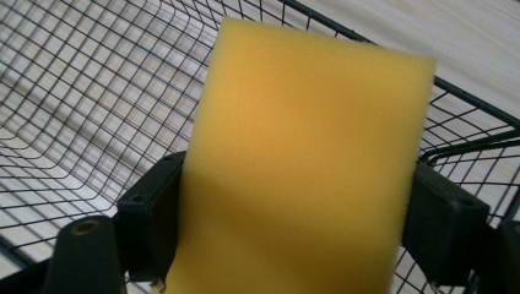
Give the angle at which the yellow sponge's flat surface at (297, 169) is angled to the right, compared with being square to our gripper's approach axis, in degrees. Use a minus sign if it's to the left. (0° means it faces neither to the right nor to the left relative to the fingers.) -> -5
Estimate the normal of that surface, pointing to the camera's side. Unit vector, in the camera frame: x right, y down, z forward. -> (-0.07, 0.02, -1.00)
